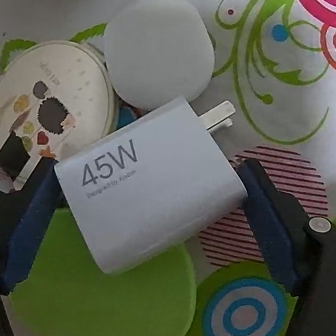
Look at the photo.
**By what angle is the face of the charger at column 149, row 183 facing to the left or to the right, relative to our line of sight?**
6 degrees to the left

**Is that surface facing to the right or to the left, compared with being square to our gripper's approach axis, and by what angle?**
9 degrees to the left

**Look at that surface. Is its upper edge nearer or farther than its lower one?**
farther

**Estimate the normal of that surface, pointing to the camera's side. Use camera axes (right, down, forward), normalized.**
(-0.05, -0.23, -0.97)

